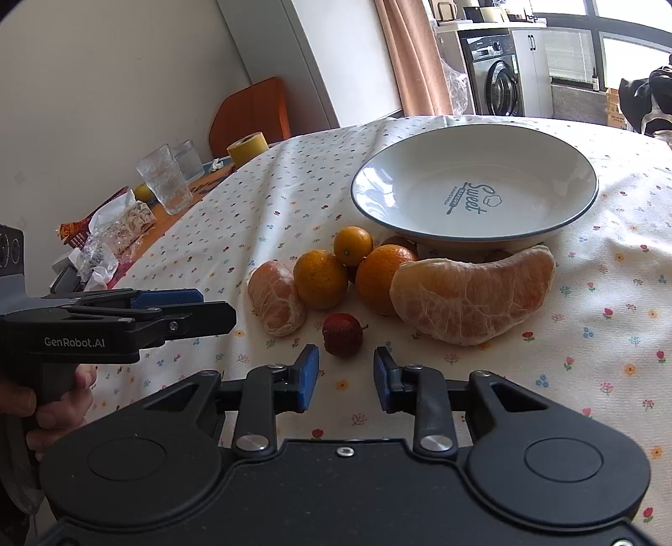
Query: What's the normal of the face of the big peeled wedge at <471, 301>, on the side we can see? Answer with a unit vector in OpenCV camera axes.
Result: [-0.16, 0.05, -0.99]
